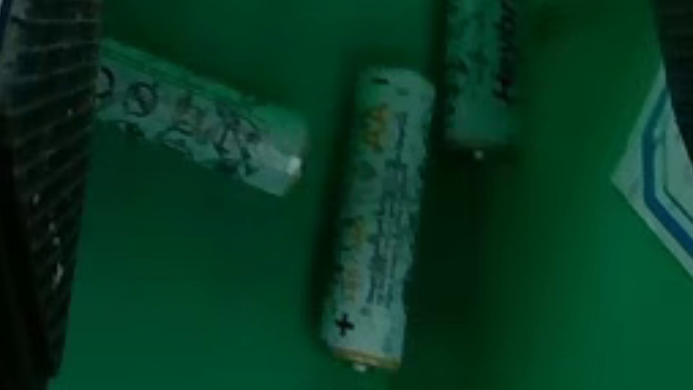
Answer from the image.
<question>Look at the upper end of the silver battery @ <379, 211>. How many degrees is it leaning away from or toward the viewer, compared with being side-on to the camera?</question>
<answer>4 degrees away</answer>
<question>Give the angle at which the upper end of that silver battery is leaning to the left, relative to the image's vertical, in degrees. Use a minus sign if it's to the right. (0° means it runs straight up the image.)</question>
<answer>-7</answer>
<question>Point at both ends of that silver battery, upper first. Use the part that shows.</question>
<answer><395, 68> and <361, 367></answer>
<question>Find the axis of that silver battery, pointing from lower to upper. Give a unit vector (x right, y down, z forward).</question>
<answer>x=0.16, y=-0.98, z=0.08</answer>
